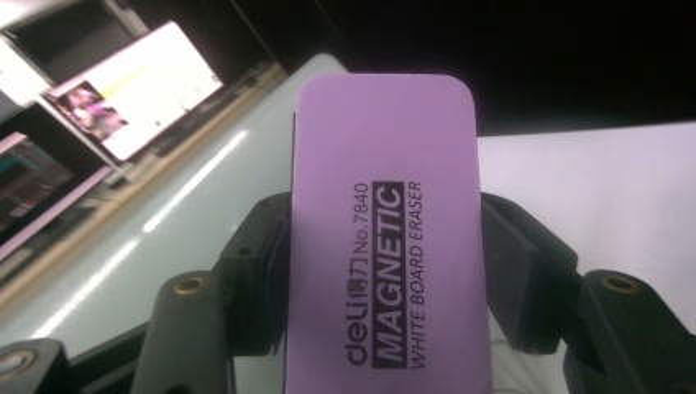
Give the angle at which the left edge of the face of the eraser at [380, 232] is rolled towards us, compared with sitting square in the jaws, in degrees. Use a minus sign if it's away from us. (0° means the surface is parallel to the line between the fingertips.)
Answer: 4
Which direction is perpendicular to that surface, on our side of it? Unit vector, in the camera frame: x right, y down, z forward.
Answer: x=0.06, y=-0.16, z=-0.98
